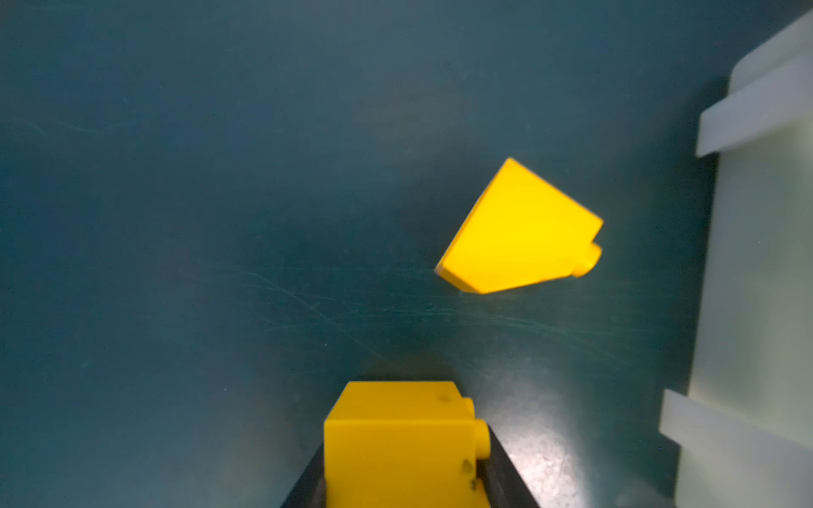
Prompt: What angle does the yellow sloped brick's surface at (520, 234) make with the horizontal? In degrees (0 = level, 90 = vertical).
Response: 6°.

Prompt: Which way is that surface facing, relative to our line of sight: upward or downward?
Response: Upward.

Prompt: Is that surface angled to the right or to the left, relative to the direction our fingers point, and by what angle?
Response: 5° to the left.

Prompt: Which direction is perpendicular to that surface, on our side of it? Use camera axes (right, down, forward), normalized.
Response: [-0.04, -0.19, -0.98]

